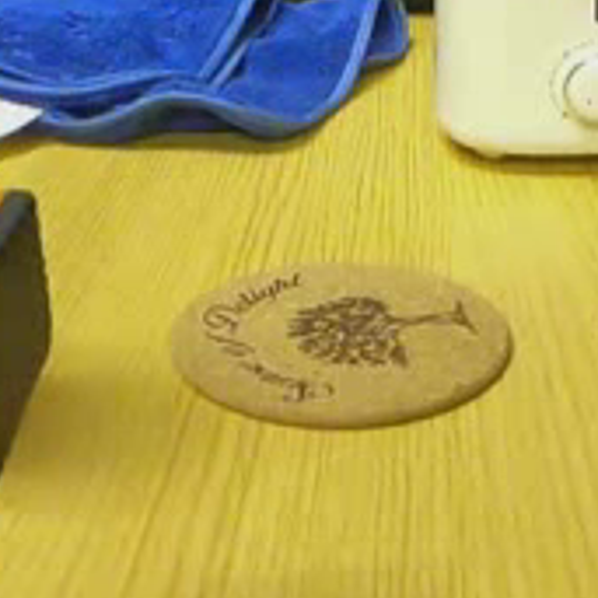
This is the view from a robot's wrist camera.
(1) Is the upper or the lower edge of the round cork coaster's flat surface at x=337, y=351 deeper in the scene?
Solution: Upper.
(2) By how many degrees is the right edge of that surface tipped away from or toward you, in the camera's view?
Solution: Toward by 4 degrees.
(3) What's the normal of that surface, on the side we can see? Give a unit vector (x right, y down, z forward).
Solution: x=-0.05, y=-0.85, z=-0.53
